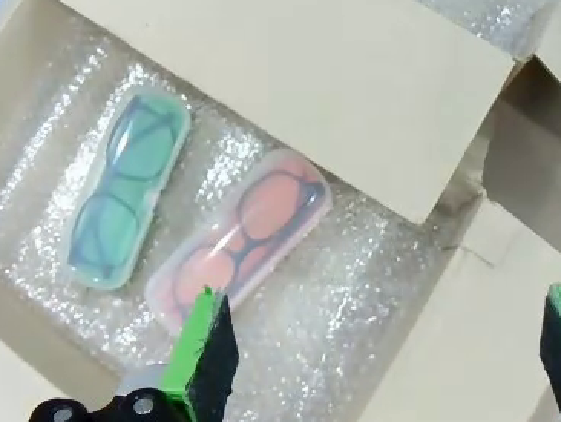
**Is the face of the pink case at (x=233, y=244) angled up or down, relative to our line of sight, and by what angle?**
up by 5°

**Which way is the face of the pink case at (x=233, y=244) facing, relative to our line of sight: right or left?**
left

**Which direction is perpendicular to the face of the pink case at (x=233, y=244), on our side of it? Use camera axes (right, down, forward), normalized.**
[-0.11, -0.14, -0.98]

